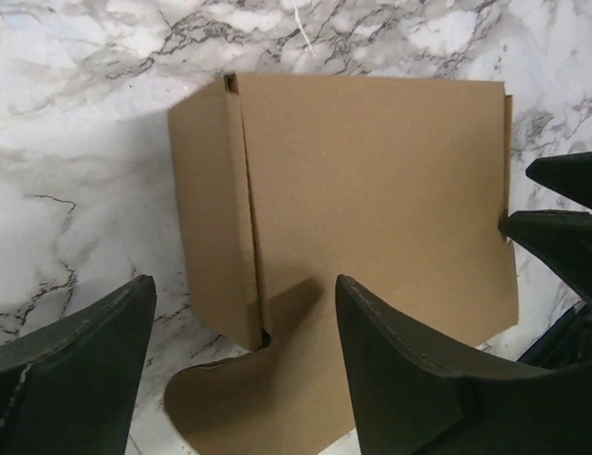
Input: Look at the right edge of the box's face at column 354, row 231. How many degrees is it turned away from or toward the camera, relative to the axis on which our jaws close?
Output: 33° away from the camera
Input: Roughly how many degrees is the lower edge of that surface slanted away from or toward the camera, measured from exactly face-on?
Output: 7° away from the camera
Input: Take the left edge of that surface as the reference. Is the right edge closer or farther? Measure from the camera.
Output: Farther
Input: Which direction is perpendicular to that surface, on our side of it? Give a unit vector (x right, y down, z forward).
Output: x=0.62, y=0.08, z=-0.78
